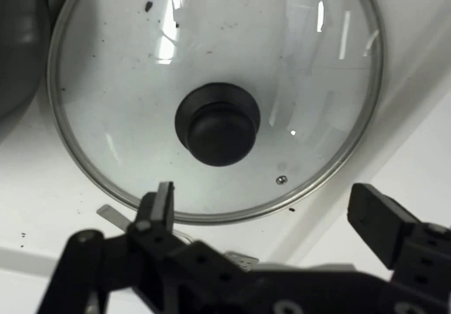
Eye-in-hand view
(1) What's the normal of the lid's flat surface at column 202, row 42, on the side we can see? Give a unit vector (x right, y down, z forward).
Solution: x=0.08, y=0.54, z=-0.84
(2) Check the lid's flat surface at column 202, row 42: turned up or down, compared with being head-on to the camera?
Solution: Down
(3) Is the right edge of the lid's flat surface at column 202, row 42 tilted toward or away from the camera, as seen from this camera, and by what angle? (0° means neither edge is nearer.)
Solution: Away by 1°
